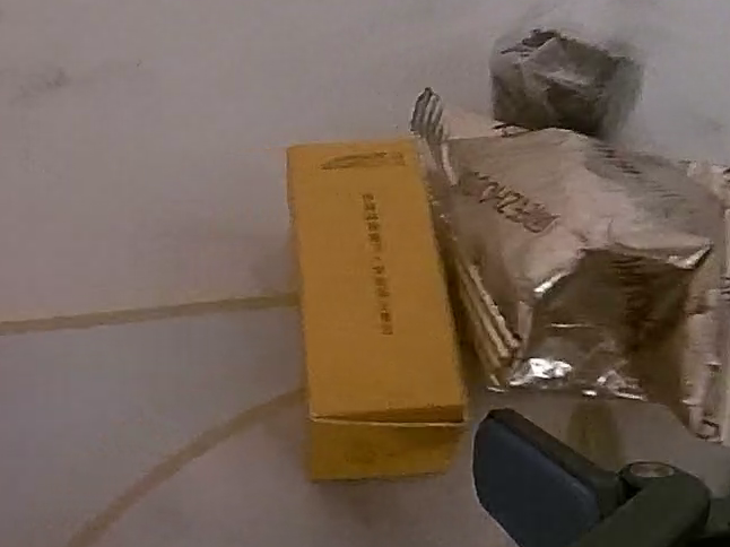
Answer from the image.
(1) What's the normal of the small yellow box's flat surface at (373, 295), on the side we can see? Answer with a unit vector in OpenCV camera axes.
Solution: (0.04, -0.54, -0.84)
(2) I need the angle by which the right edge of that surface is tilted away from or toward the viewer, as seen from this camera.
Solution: 3° away from the viewer
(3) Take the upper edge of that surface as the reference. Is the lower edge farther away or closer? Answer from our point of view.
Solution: closer
